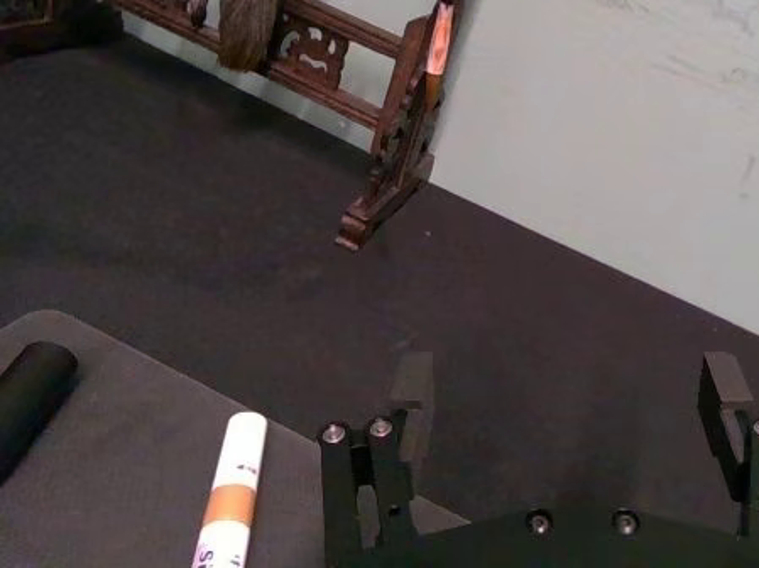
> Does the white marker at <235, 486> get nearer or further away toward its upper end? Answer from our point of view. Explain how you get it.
Ends: upper <249, 412>; lower <219, 567>
Axis, lower to upper (right, down, forward): [-0.04, -0.57, 0.82]
Result: Further away.
